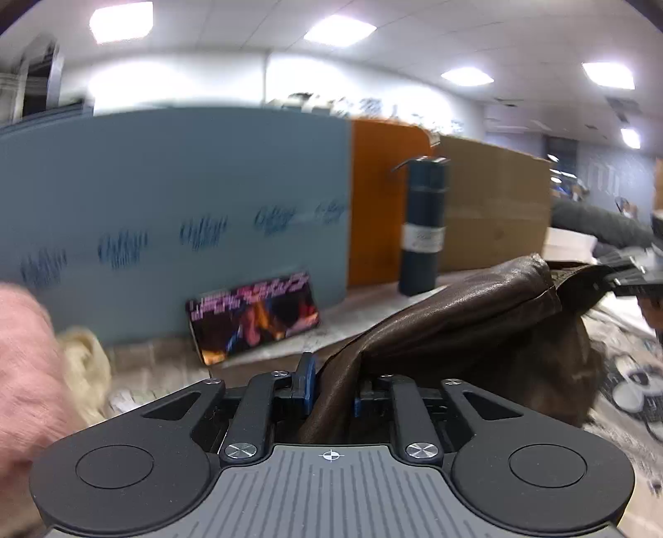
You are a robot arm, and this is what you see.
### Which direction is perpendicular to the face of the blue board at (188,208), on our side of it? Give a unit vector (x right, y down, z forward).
[0.65, 0.22, -0.72]

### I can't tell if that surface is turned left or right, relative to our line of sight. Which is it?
right

